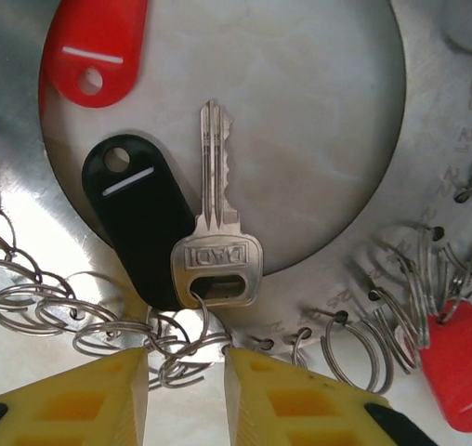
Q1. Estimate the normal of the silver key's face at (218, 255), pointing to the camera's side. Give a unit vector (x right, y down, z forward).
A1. [0.24, 0.07, -0.97]

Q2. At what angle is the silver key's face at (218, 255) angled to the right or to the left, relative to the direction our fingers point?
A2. 6 degrees to the right.

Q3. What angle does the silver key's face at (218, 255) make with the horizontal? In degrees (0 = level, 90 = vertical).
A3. 13 degrees.

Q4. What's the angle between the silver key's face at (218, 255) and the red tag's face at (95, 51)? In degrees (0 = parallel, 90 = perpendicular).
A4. 15 degrees.

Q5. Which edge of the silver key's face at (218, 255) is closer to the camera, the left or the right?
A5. The left edge.

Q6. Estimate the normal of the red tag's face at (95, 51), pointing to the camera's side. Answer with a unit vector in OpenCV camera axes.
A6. [0.08, 0.27, -0.96]

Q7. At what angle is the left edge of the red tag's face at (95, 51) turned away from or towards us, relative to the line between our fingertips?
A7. 3 degrees away from us.

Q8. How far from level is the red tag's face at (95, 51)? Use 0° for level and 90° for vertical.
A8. 3 degrees.

